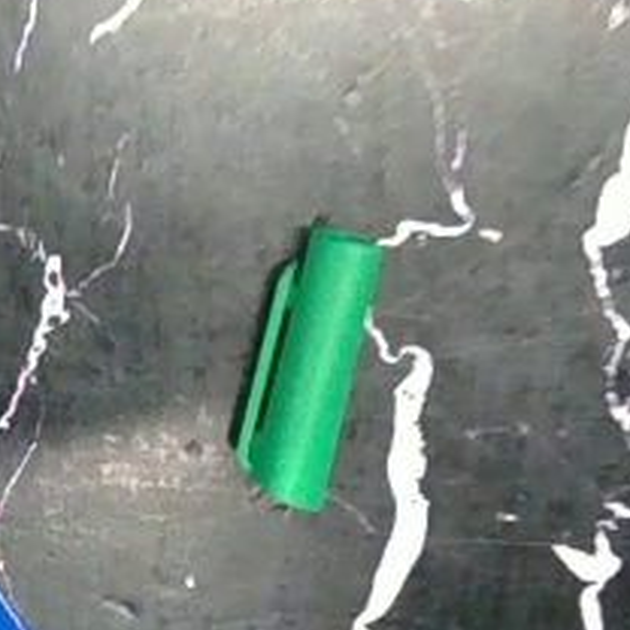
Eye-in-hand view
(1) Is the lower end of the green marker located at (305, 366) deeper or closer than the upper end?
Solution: deeper
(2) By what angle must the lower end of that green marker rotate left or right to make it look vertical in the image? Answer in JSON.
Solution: {"turn": "right", "degrees": 16}
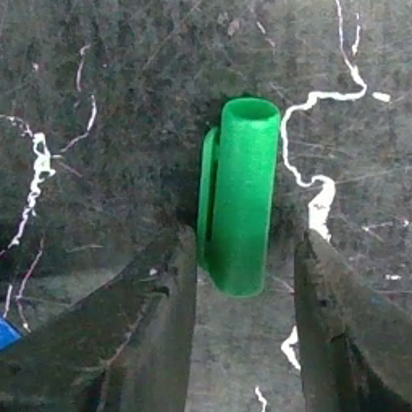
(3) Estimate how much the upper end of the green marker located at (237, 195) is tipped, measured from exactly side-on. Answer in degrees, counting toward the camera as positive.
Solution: 30
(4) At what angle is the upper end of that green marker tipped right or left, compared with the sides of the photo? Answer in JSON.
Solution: {"direction": "right", "degrees": 6}
